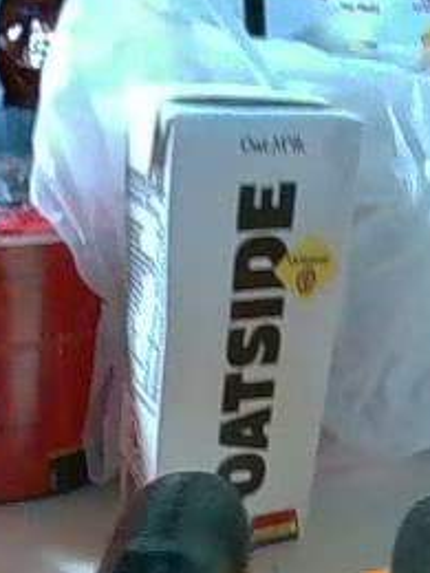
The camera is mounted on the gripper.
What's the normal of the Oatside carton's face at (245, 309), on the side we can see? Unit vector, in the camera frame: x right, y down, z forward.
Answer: [0.32, 0.34, -0.88]
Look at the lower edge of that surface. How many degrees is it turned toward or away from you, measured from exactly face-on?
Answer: 23 deg away from me.
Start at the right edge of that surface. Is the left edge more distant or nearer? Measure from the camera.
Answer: Nearer.
